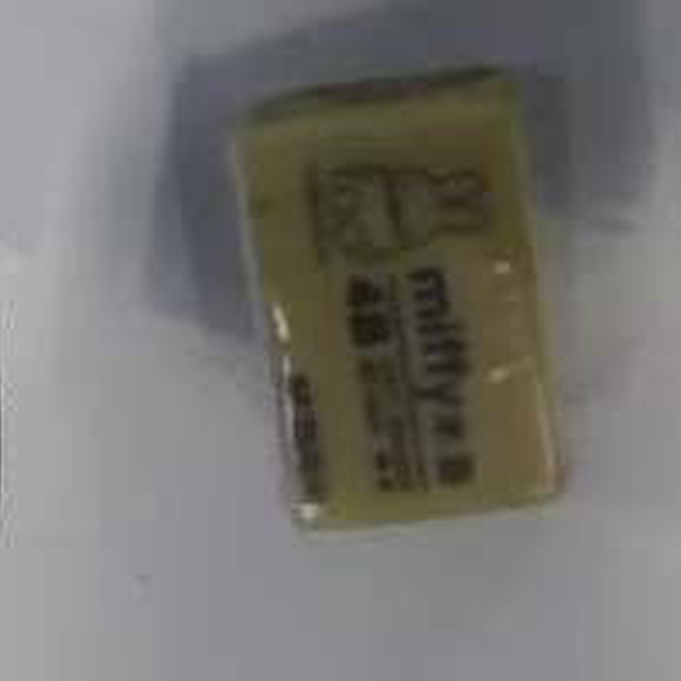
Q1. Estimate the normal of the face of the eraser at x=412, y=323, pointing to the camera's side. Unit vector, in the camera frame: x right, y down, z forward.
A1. x=-0.07, y=0.41, z=-0.91

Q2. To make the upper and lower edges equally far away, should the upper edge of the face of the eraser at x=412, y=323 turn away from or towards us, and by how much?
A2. Turn it away from us by 24°.

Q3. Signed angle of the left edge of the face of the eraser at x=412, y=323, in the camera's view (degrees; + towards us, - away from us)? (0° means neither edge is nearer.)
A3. -2

